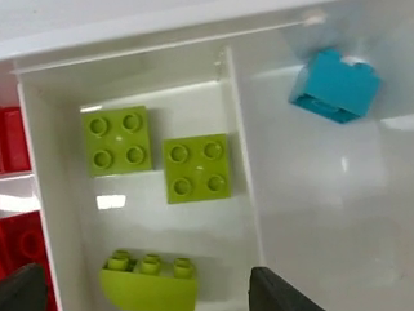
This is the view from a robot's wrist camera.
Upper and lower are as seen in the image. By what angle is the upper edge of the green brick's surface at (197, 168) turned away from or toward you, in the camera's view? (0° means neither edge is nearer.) 0°
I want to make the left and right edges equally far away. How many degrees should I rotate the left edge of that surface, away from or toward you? Turn it 2° toward me
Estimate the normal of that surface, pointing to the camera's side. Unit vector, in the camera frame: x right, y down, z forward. [-0.02, -0.03, -1.00]
